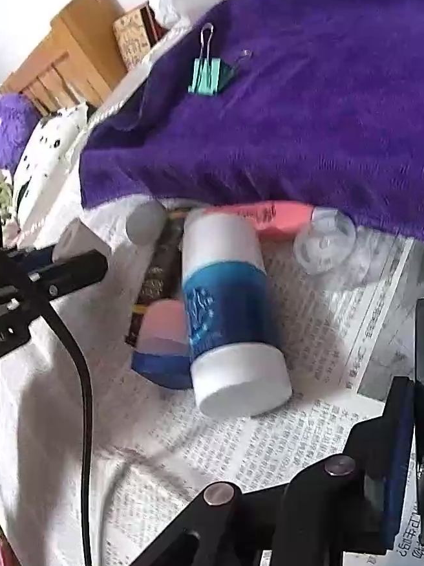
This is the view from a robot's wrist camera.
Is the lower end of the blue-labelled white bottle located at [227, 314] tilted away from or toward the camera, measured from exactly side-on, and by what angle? toward by 32°
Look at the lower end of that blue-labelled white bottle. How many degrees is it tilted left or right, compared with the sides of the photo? right by 7°
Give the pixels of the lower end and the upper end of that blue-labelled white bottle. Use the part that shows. [245, 417] and [220, 210]
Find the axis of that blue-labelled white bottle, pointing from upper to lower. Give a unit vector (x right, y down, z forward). (0.06, 0.83, -0.56)
